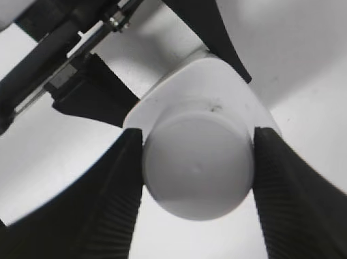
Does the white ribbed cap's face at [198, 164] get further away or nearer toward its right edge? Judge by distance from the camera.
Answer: Nearer
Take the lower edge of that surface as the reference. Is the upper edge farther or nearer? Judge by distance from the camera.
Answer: Nearer
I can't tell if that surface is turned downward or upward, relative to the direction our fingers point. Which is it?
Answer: Upward
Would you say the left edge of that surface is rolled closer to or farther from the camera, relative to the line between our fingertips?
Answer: Farther from the camera
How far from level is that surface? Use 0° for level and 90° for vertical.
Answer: 1 degree
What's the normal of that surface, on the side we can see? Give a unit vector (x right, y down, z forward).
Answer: (-0.20, 0.30, -0.93)
